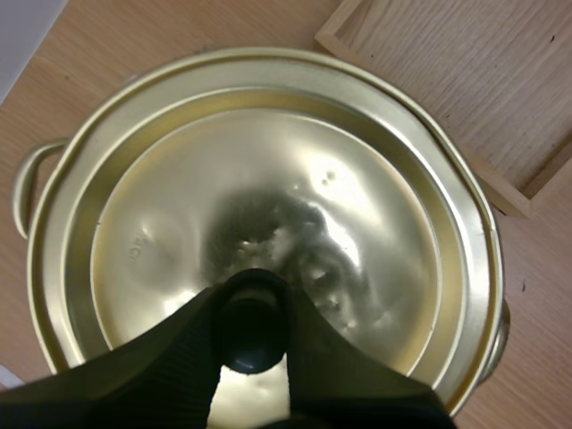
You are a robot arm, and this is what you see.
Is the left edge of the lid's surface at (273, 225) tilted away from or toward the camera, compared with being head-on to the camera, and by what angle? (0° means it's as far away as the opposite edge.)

6° away

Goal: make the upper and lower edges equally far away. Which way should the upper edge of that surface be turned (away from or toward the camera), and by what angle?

Turn it 9° away from the camera

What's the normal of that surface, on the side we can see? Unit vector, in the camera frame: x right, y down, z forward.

x=-0.07, y=0.13, z=-0.99

